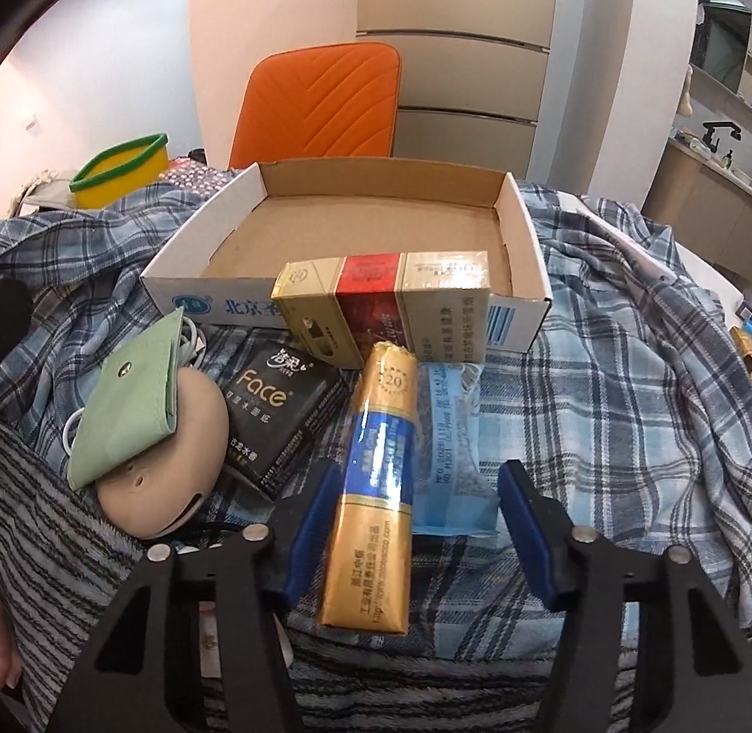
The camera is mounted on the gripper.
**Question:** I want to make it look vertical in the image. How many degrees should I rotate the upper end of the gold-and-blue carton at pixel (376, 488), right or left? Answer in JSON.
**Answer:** {"turn": "left", "degrees": 6}

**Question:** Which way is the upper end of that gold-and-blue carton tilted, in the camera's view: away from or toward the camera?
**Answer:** away

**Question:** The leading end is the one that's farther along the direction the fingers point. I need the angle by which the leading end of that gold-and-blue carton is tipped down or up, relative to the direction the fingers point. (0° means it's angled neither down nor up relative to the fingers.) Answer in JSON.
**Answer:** {"direction": "up", "degrees": 41}

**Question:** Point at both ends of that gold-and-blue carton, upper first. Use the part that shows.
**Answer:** (394, 343) and (362, 631)

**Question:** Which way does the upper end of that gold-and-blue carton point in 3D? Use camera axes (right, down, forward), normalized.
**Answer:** [0.13, -0.81, 0.58]

